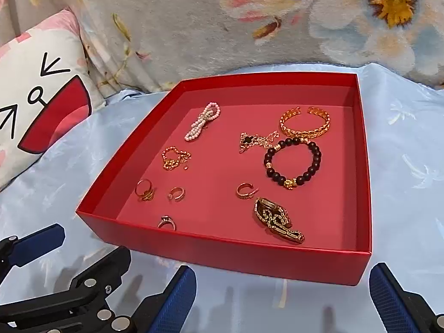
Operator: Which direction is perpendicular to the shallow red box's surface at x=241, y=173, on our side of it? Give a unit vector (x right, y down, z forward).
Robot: x=-0.26, y=-0.72, z=-0.65
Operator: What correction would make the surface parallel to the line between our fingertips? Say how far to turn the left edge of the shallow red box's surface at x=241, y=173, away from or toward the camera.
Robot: Turn it toward the camera by 5°
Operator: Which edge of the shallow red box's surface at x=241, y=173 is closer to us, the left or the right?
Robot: Right
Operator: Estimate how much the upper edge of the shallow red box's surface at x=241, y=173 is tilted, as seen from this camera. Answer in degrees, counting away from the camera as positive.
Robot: 46
